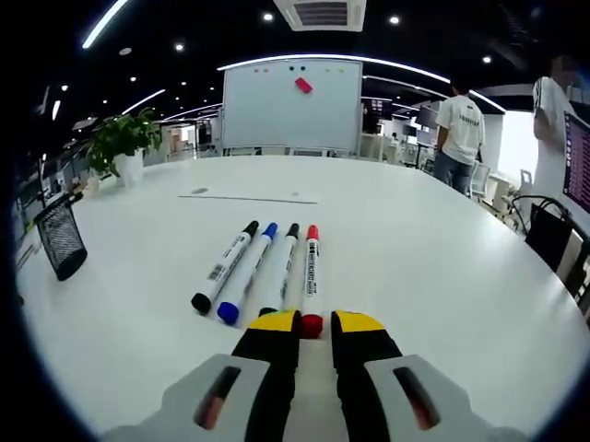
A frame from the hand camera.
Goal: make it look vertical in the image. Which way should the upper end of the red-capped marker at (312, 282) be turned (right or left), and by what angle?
0°
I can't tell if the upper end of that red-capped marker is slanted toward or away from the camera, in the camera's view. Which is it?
Away
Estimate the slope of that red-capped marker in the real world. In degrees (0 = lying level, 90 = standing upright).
0°
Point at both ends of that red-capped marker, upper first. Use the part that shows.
(312, 225) and (312, 338)
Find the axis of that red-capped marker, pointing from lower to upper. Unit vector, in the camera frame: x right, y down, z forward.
x=0.08, y=-0.44, z=0.90
